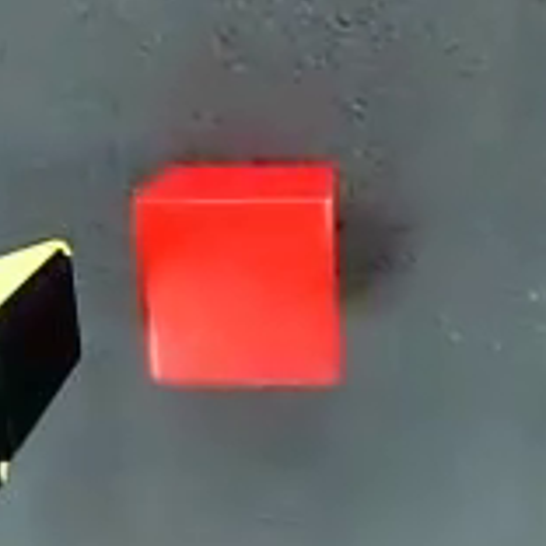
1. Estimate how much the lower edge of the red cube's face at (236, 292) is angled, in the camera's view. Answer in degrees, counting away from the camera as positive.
20
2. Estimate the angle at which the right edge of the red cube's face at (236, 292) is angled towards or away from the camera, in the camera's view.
6° towards the camera.
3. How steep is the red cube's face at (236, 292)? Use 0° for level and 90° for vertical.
2°.
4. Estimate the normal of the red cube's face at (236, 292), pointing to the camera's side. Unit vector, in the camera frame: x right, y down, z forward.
(-0.05, 0.32, -0.95)
